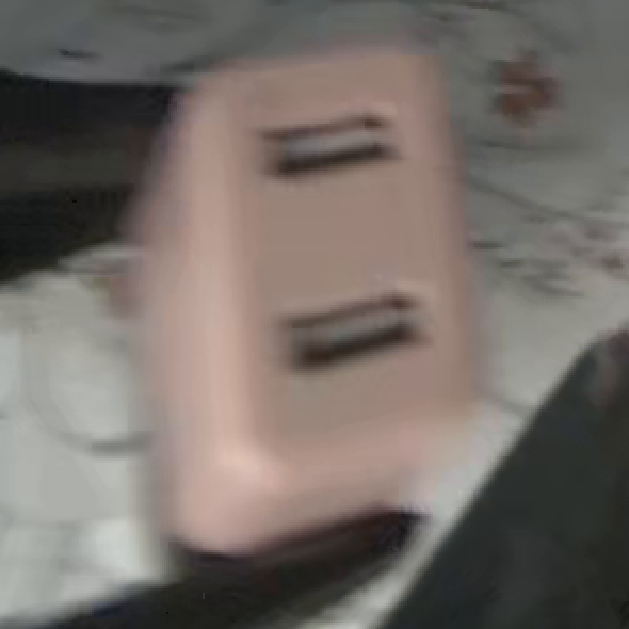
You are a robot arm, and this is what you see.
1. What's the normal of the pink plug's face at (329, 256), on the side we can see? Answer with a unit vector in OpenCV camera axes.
[0.20, -0.27, -0.94]
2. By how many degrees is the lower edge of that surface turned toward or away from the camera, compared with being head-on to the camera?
18 degrees toward
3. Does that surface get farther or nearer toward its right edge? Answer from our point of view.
farther
